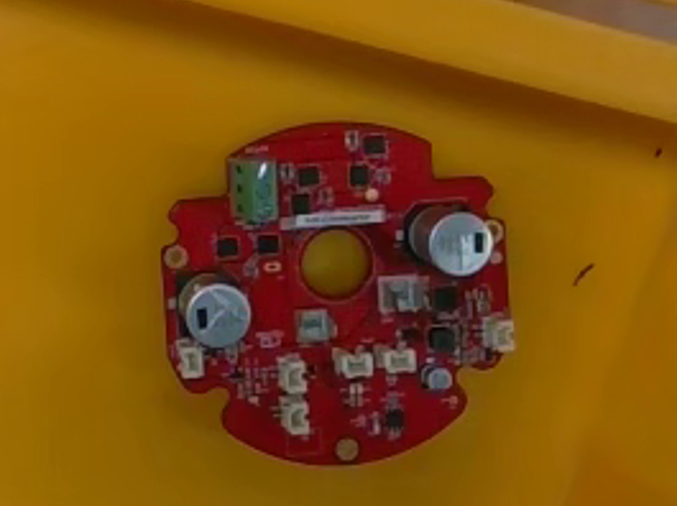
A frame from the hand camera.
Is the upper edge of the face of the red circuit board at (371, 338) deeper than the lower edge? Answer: No.
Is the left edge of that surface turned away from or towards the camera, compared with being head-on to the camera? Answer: Towards the camera.
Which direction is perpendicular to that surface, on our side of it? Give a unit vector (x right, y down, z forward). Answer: (0.27, 0.15, -0.95)
